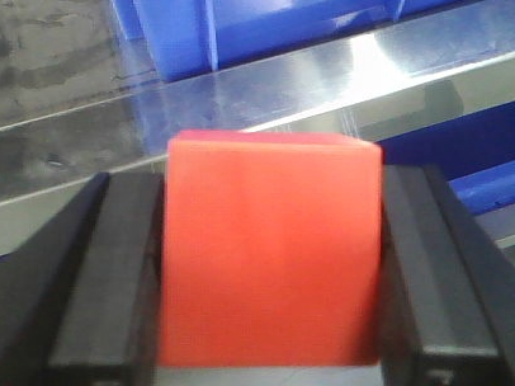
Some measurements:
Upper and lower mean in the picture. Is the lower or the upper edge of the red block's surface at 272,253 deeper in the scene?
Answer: lower
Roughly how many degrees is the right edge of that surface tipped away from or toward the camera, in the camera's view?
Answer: 3° away
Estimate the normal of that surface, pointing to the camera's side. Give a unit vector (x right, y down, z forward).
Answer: (0.03, 0.24, -0.97)
